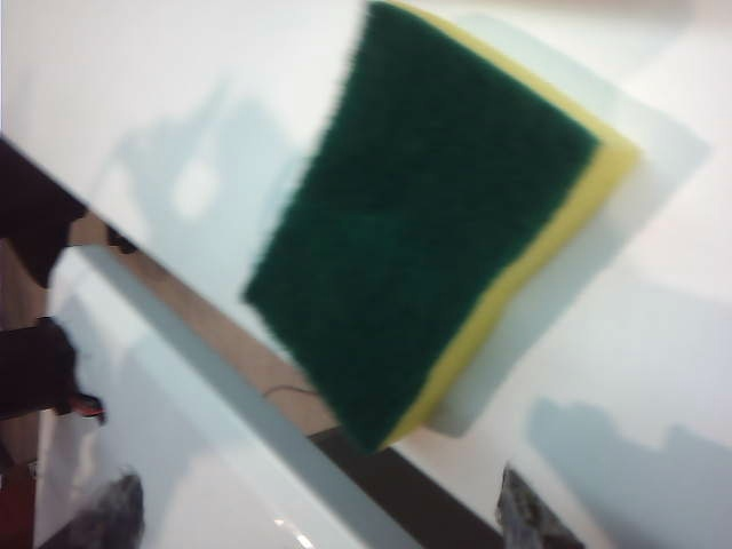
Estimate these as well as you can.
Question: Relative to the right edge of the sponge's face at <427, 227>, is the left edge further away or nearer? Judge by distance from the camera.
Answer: further away

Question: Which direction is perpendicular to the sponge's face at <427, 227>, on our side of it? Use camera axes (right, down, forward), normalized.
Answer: (-0.68, 0.09, -0.73)

